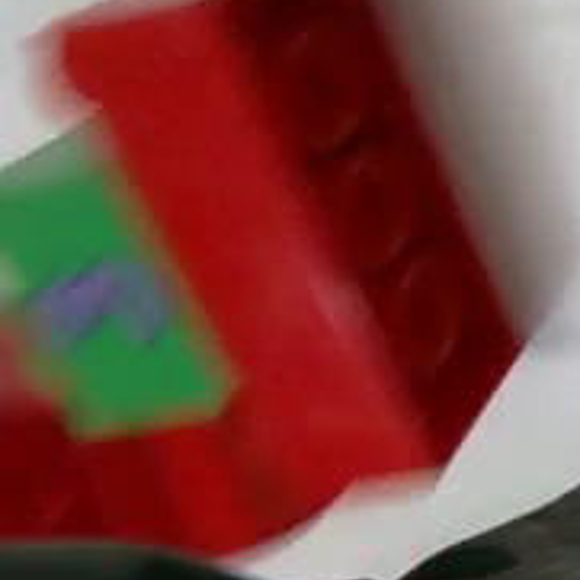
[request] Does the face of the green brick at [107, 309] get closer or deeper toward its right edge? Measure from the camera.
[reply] Closer.
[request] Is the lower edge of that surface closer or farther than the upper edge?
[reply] Farther.
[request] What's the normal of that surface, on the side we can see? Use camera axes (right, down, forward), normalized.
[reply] (-0.47, 0.48, -0.74)
